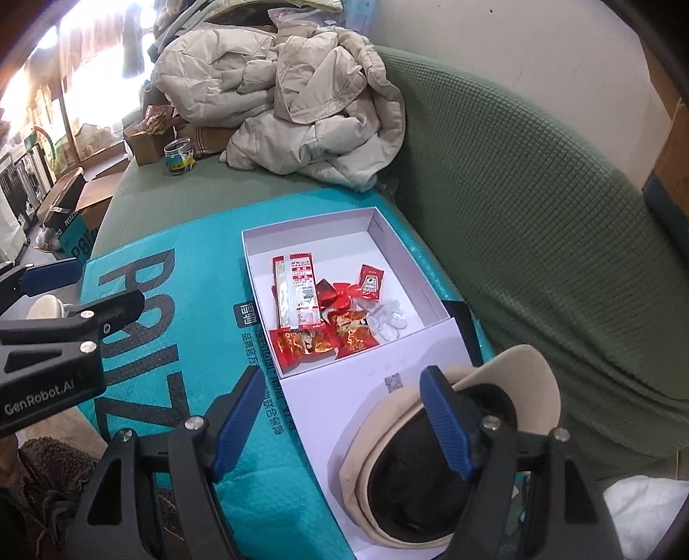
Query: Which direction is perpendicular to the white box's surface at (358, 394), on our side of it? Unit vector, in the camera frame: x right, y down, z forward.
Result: [0.21, -0.45, -0.87]
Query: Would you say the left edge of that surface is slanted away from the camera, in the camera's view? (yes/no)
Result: no
